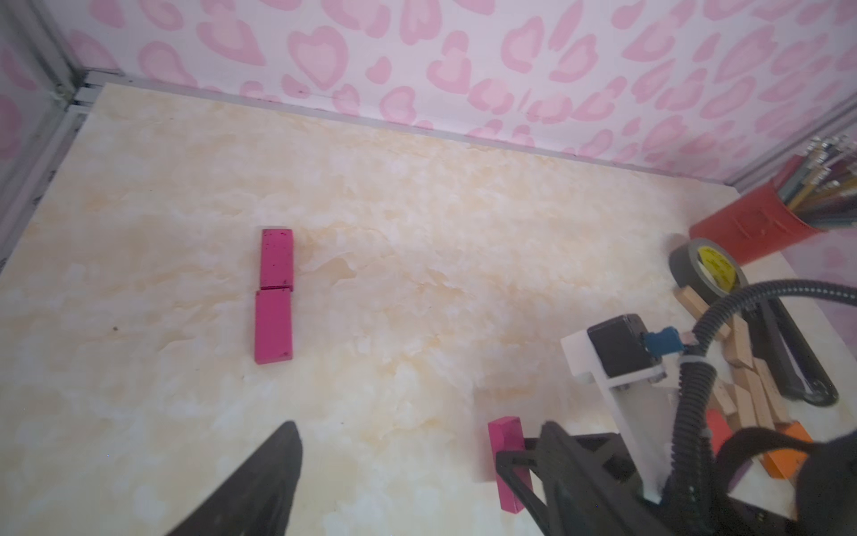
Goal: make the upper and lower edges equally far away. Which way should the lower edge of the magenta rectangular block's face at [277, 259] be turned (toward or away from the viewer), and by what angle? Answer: turn it 29 deg away from the viewer
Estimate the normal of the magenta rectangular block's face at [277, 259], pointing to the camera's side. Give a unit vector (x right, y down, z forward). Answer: x=0.28, y=-0.46, z=-0.84
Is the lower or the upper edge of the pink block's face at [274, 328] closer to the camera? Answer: lower
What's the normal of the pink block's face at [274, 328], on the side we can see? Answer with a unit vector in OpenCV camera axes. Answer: x=0.28, y=-0.47, z=-0.84
